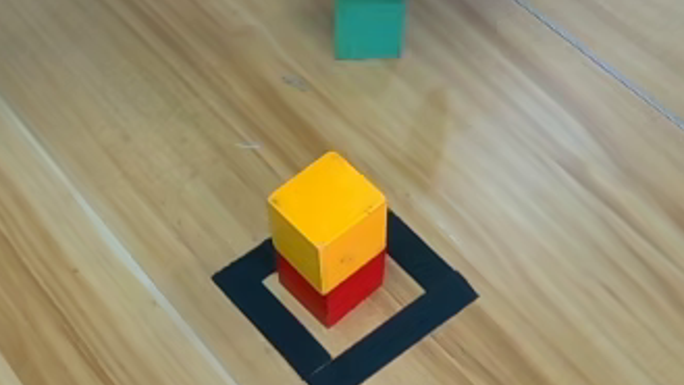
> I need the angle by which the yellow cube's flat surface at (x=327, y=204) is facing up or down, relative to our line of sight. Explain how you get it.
Normal (right, down, forward): [-0.03, -0.59, -0.80]
Result: up by 36°
